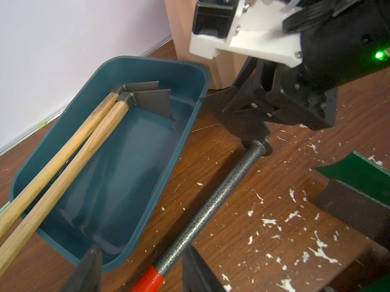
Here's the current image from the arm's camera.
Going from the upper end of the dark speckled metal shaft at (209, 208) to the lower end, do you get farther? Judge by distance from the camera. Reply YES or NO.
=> NO
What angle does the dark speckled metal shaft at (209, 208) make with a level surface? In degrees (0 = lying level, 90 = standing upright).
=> 1°
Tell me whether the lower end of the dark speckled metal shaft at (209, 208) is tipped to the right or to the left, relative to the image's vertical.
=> left
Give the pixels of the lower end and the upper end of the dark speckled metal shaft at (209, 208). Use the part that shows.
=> (157, 272) and (262, 143)
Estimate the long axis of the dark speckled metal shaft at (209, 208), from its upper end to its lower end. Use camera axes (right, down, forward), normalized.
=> (-0.62, 0.67, -0.41)
